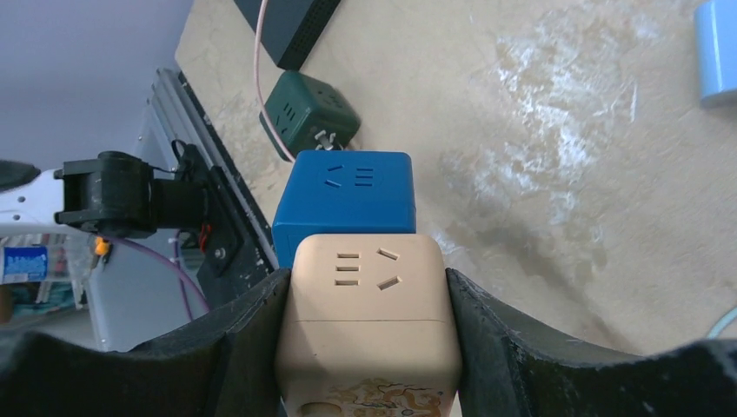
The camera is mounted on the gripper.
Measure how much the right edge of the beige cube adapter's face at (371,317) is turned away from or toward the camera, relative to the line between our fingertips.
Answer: 0 degrees.
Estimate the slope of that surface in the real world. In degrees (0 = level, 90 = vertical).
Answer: 56 degrees.
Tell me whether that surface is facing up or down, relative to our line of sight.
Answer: Up.
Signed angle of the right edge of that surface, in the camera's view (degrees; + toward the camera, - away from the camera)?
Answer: 1
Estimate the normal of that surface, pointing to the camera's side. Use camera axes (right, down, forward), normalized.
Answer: (-0.02, -0.74, -0.67)
